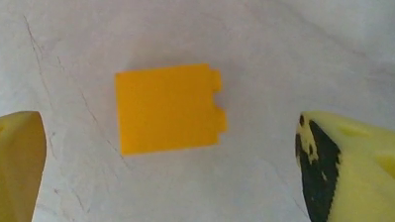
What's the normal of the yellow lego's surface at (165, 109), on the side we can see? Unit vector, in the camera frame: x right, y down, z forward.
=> x=0.09, y=0.08, z=-0.99
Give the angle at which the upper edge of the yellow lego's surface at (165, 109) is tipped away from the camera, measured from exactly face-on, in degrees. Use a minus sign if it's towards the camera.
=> -4
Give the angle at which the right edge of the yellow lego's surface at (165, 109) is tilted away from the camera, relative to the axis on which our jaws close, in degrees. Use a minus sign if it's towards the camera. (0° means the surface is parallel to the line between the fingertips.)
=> 2
